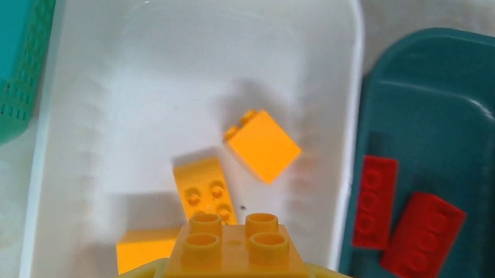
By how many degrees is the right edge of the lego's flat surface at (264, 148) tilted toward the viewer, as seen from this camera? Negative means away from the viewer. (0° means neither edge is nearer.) -12
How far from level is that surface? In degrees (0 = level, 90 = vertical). 1°.
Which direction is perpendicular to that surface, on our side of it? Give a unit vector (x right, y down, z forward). [0.15, -0.07, -0.99]
